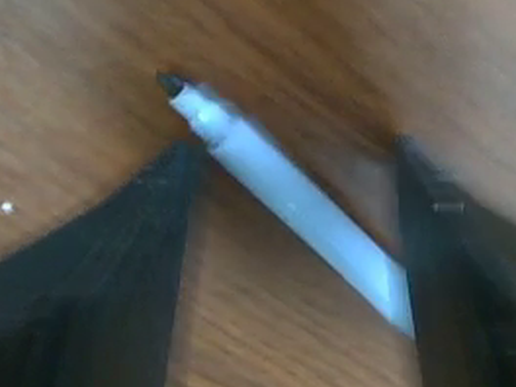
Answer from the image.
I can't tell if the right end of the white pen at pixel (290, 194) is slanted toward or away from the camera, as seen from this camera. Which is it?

away from the camera

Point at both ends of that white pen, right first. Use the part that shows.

(425, 322) and (161, 72)

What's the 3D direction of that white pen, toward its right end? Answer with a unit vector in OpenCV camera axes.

x=0.66, y=0.61, z=0.44

